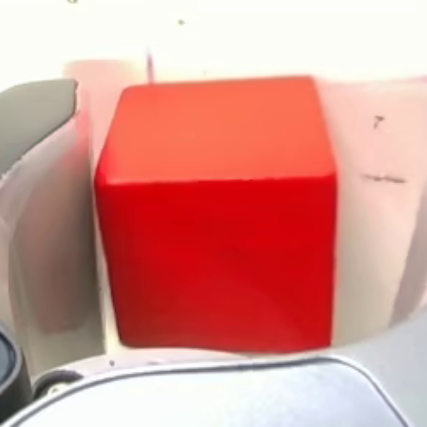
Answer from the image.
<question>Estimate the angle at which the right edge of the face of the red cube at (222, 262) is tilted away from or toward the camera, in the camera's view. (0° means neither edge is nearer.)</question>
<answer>away from the camera by 3 deg</answer>
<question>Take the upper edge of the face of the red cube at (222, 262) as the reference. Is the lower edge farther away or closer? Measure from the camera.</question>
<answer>farther away</answer>
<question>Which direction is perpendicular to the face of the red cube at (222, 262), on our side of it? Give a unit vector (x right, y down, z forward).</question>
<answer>x=0.03, y=0.52, z=-0.85</answer>
